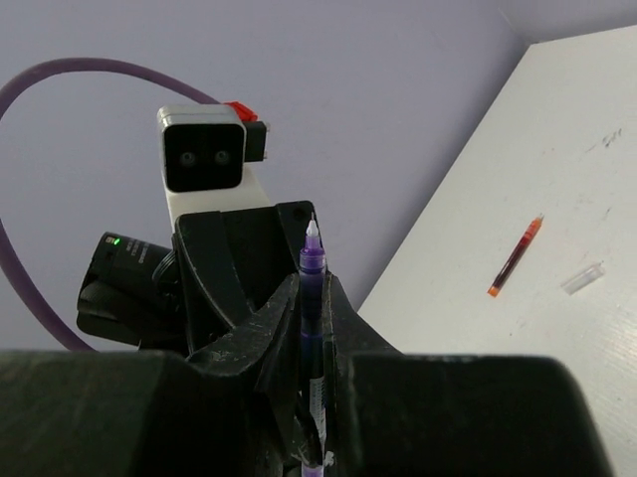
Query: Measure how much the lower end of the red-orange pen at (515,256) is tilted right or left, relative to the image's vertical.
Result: 33 degrees left
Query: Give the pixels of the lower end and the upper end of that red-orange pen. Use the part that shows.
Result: (490,295) and (541,215)
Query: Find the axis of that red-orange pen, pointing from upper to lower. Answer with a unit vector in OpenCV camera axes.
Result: [-0.52, 0.85, 0.06]
